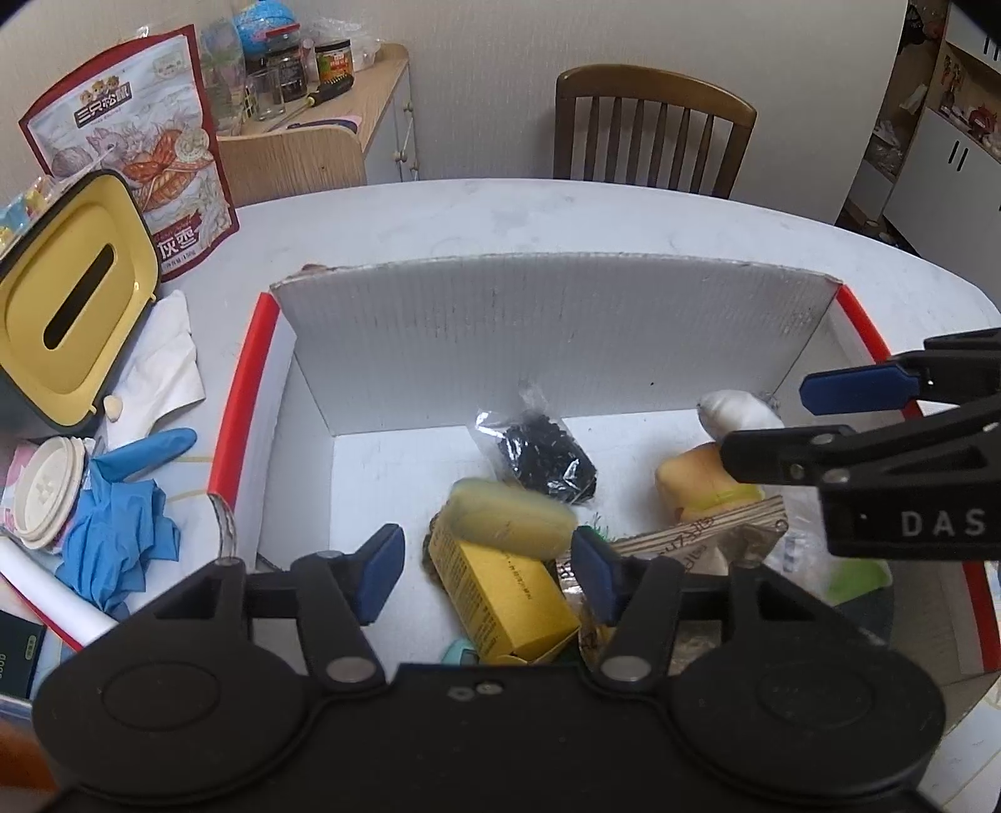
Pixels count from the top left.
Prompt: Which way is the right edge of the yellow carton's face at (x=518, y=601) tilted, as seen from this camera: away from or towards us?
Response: Away from us.

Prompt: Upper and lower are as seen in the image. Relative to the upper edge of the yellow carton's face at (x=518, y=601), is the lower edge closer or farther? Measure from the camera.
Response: Closer.

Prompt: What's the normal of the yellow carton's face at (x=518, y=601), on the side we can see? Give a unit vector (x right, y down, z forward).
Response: [0.27, -0.80, -0.54]

